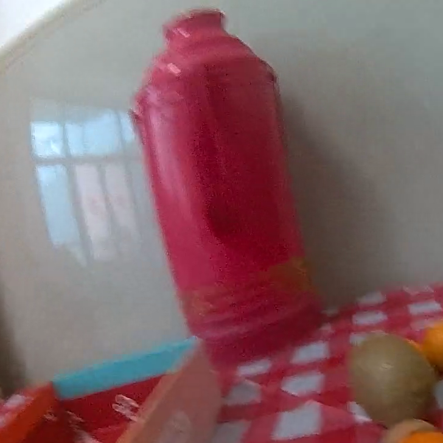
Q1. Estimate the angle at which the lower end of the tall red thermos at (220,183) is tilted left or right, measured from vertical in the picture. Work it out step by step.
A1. Ends: lower (266,355); upper (194,10)
Result: right by 12°

